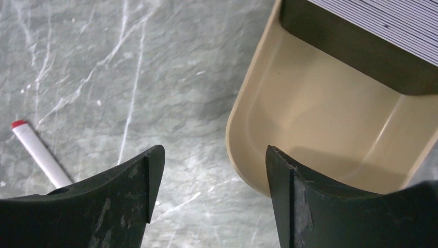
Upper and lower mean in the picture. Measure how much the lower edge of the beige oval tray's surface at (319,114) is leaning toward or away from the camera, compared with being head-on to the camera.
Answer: 8° away.
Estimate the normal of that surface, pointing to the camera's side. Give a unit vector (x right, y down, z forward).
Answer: x=-0.23, y=0.17, z=-0.96
